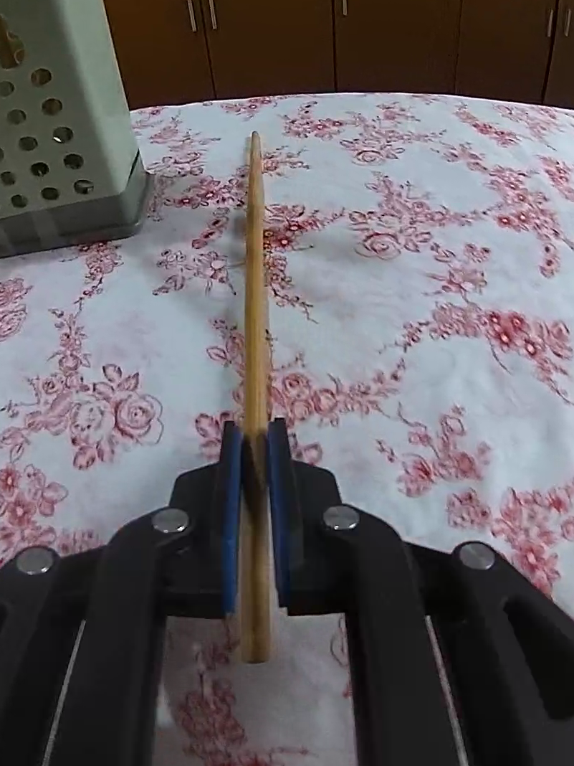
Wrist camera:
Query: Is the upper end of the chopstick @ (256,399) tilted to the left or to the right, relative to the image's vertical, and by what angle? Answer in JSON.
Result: {"direction": "none", "degrees": 0}
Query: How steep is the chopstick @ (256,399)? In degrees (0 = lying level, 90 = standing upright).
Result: 1°
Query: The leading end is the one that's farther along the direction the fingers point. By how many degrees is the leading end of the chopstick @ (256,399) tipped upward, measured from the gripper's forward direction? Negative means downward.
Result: 35
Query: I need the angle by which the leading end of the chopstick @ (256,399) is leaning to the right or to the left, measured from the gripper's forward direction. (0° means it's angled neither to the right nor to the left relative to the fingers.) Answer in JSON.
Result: {"direction": "none", "degrees": 0}
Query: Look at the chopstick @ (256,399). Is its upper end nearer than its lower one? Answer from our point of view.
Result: No
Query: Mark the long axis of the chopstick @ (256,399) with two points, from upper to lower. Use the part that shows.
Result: (255,133) and (257,662)
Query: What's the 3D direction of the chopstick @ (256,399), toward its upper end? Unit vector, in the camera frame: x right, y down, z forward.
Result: x=-0.04, y=-0.84, z=0.54
